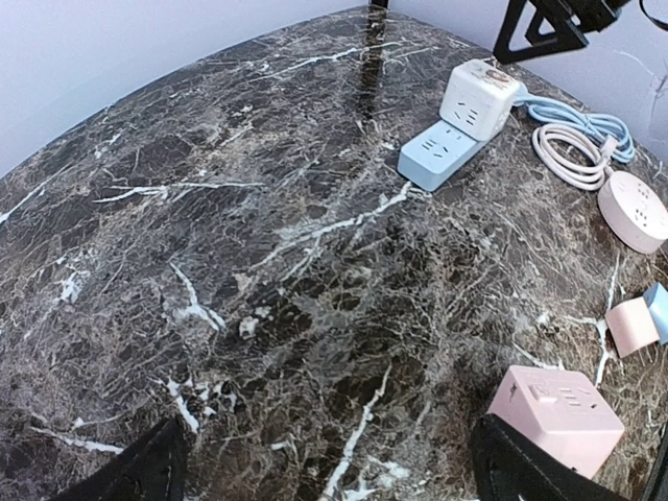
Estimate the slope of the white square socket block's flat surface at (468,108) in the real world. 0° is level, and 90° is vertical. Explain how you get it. Normal (right, down, forward): (-0.69, 0.58, -0.44)
Up: (0.06, -0.56, -0.83)
Result: 90°
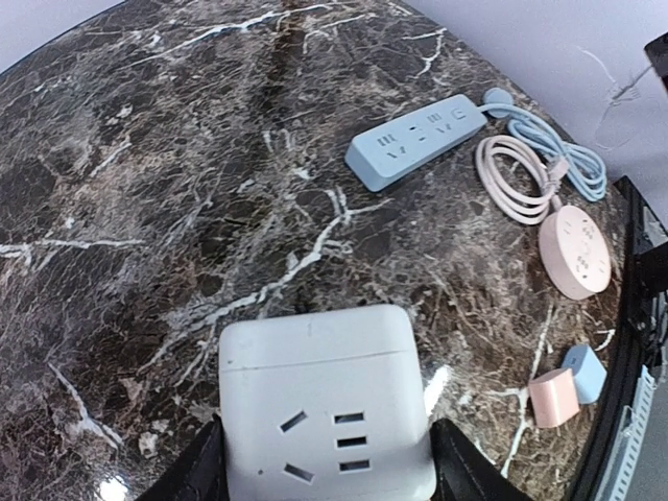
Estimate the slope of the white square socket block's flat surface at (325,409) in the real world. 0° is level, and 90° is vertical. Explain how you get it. Normal (right, down, forward): (-0.04, -0.42, -0.91)
Up: (0.29, -0.37, -0.88)
Result: 19°
